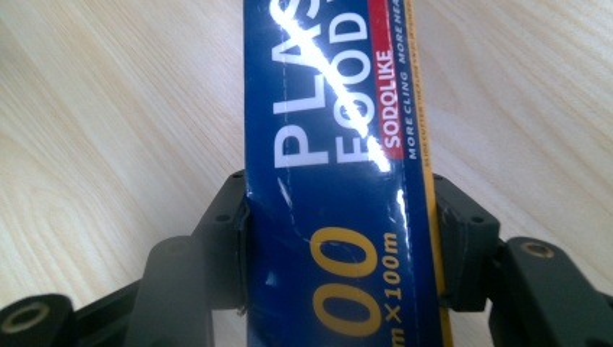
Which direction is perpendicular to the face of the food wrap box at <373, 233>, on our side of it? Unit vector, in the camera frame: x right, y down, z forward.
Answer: [-0.18, -0.16, -0.97]
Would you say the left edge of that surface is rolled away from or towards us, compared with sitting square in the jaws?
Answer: away
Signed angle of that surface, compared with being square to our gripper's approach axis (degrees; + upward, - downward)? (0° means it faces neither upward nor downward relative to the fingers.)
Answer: 27
